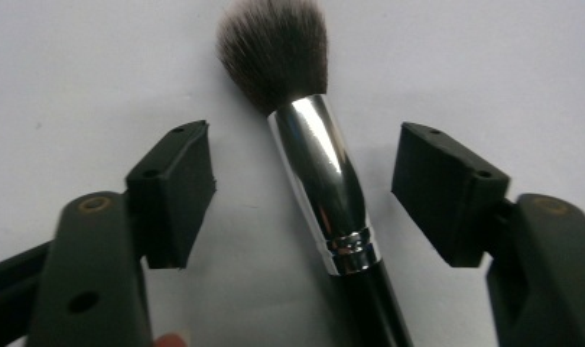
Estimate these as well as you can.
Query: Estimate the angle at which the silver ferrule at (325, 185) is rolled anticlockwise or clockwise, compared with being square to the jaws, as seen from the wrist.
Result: anticlockwise by 22°
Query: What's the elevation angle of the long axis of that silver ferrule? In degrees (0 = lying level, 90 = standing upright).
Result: 2°
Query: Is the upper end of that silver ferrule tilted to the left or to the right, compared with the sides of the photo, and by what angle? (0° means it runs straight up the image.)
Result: left by 21°
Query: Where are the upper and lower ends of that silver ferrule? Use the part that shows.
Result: (293, 101) and (357, 271)
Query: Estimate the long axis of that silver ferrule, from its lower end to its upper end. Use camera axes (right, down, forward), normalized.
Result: (-0.35, -0.94, 0.04)
